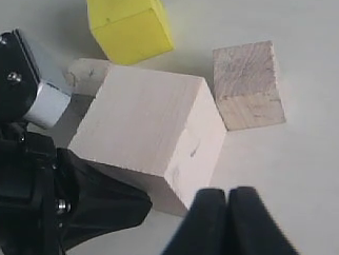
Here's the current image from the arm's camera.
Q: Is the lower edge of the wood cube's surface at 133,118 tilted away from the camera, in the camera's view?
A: No.
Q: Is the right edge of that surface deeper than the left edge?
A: No.
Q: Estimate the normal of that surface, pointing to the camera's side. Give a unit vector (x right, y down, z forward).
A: x=-0.33, y=-0.49, z=-0.81
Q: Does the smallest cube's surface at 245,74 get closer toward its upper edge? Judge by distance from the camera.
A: No.
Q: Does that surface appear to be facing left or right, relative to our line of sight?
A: Left.
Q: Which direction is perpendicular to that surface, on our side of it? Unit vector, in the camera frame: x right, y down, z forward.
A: x=-0.33, y=-0.50, z=-0.80
